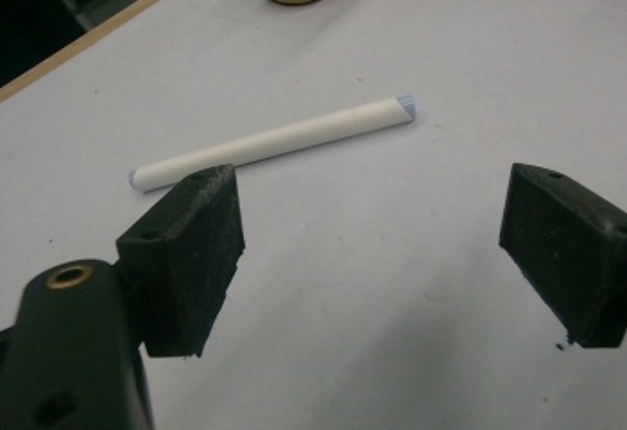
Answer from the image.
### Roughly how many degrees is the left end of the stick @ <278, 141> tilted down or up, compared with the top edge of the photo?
14° down

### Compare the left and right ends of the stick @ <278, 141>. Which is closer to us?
the right end

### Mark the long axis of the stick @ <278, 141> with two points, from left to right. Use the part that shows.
<130, 179> and <414, 107>

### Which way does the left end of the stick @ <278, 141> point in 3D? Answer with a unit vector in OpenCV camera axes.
[-0.95, 0.22, 0.21]

